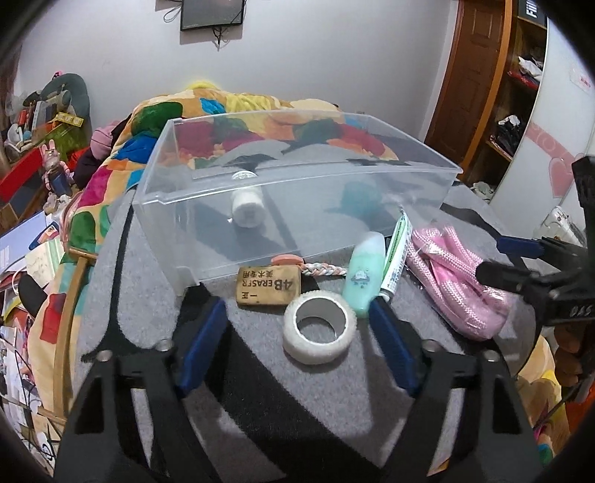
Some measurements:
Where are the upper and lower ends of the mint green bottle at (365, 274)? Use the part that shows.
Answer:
(375, 232) and (352, 315)
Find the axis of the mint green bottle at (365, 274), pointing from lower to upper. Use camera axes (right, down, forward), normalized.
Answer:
[0.39, -0.70, 0.60]
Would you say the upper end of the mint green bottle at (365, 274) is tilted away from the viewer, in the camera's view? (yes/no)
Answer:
yes
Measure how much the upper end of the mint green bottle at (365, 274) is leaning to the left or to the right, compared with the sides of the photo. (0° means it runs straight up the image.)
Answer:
to the right by 15°
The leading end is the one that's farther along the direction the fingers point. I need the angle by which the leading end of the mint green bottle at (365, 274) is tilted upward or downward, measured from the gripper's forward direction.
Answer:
upward by 34°
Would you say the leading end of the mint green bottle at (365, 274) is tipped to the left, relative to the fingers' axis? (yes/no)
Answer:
no
